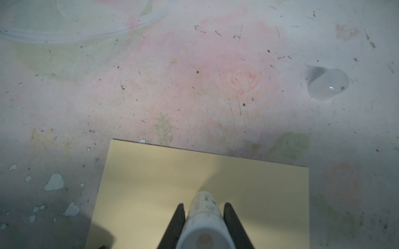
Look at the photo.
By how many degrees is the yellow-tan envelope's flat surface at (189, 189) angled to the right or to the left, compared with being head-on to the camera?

6° to the left

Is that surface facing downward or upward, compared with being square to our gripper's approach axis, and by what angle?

39° upward

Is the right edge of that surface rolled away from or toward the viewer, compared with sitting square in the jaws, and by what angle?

2° toward the viewer

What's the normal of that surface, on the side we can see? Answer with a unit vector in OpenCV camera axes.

x=-0.04, y=-0.24, z=-0.97

